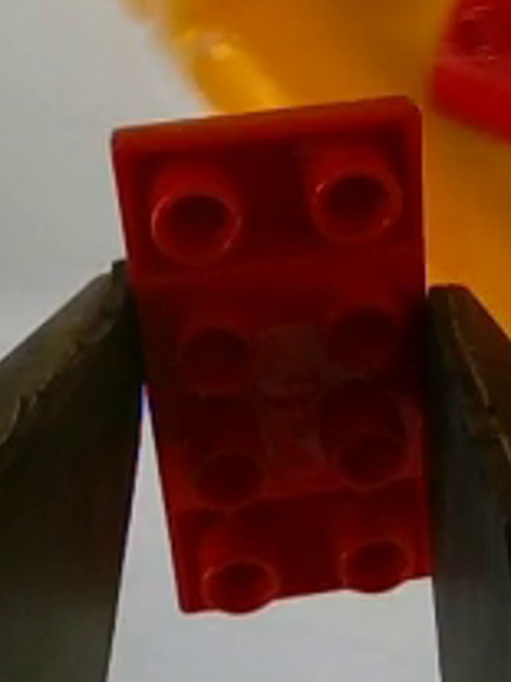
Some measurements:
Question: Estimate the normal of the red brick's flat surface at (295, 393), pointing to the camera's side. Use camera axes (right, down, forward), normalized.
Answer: (0.02, 0.49, -0.87)

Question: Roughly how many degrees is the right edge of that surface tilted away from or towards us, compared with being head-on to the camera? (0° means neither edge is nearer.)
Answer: 3° away from us

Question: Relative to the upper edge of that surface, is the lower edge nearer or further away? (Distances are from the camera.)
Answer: further away

